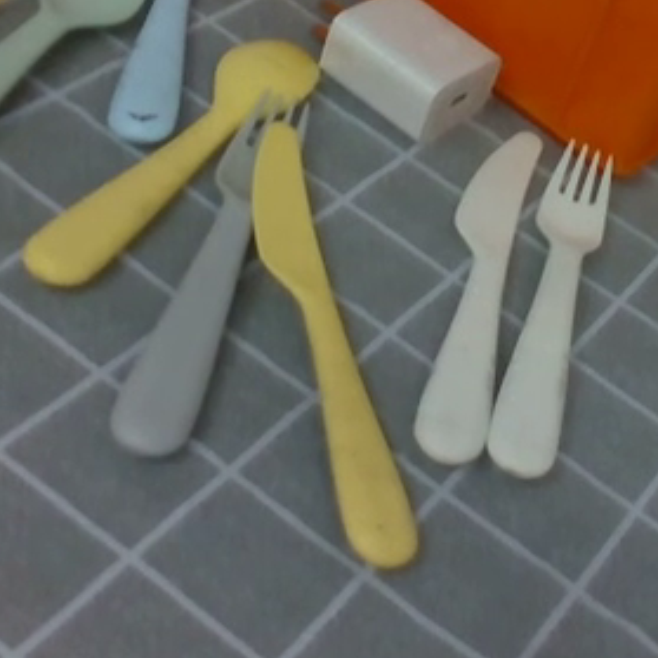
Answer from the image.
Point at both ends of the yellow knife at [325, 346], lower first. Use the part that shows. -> [394, 568] and [257, 128]
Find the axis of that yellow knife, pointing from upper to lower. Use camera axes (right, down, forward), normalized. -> (0.24, 0.75, -0.61)
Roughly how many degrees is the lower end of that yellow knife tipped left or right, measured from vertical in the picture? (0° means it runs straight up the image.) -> Right by 17°
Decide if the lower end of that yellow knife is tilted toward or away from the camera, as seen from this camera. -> Toward
